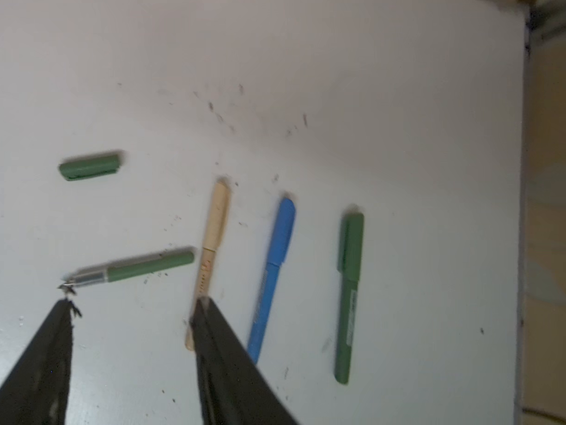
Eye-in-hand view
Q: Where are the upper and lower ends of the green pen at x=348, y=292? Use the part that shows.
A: x=352, y=211 and x=343, y=384
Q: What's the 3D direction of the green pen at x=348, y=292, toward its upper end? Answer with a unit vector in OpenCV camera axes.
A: [0.14, -0.99, 0.09]
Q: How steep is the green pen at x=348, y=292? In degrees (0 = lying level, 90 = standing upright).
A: 1 degree
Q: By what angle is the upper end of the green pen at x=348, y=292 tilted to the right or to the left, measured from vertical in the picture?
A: 3 degrees right
